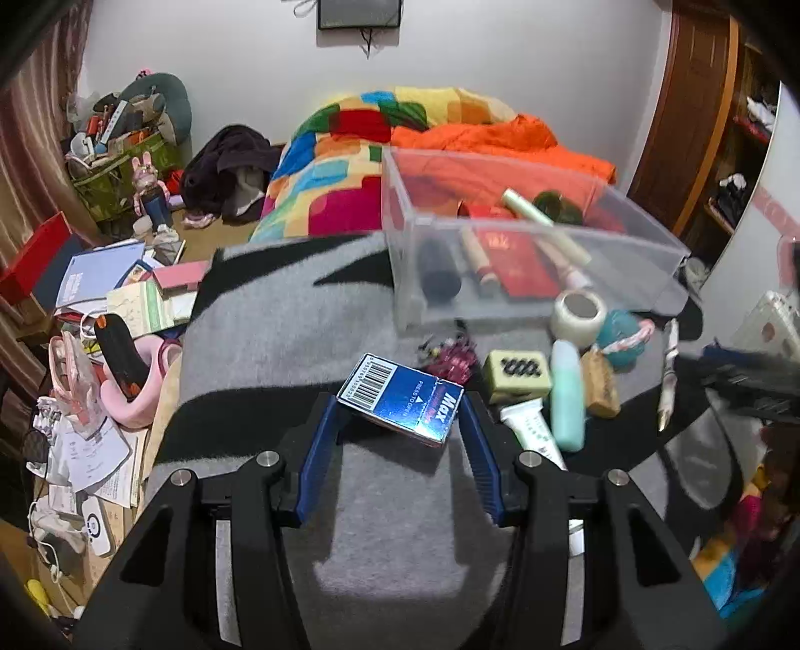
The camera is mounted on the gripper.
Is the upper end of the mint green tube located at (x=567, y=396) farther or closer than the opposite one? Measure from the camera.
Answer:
farther
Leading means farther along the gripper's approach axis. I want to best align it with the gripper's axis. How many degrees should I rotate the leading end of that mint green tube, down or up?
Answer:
turn it down by 30°
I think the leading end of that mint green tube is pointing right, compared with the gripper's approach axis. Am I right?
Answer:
yes
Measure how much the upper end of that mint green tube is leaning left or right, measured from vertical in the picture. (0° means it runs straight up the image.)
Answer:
left by 2°
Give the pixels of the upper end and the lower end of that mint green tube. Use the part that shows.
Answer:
(x=563, y=339) and (x=568, y=452)
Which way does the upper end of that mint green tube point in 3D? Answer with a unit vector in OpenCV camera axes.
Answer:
(0.28, -0.69, 0.67)
